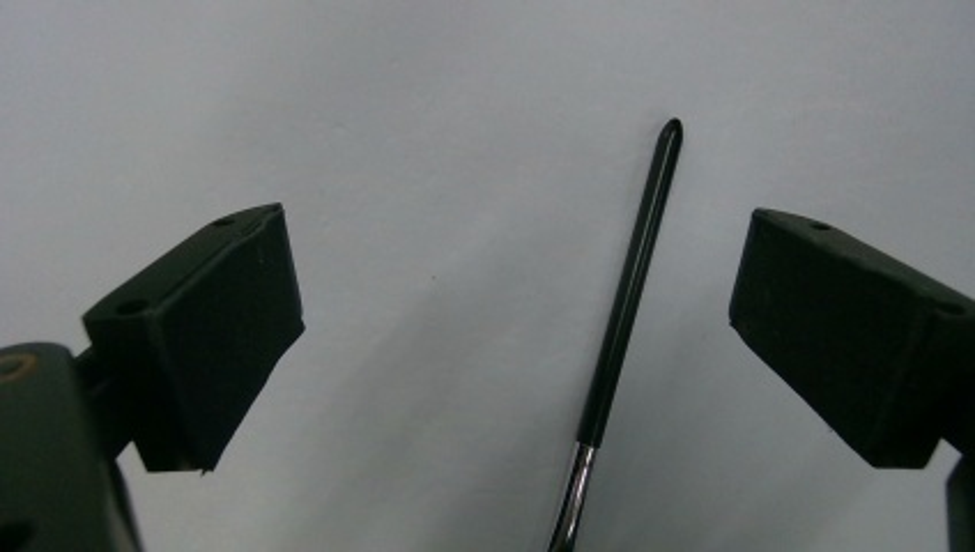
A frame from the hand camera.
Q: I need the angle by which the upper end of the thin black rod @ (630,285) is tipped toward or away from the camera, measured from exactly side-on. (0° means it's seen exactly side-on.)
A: Away from the camera by 5°
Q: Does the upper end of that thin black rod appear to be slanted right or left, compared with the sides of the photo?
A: Right
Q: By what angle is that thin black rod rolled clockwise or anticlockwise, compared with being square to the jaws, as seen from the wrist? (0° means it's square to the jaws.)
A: Clockwise by 16°
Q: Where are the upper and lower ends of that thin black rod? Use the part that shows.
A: (675,120) and (587,444)
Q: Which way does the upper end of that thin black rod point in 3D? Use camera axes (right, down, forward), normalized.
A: (0.27, -0.96, 0.02)
